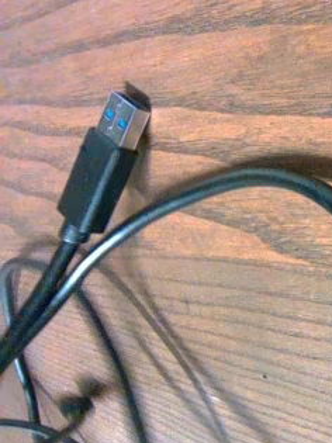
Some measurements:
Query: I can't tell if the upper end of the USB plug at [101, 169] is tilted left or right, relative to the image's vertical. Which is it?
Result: Right.
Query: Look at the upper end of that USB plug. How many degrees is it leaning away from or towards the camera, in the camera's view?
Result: 31° towards.
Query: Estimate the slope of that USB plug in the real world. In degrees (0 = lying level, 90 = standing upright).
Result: 12°.
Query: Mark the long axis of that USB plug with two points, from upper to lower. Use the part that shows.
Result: [129, 97] and [73, 242]
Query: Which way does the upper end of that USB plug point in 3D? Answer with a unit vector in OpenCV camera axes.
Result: x=0.32, y=-0.77, z=-0.55
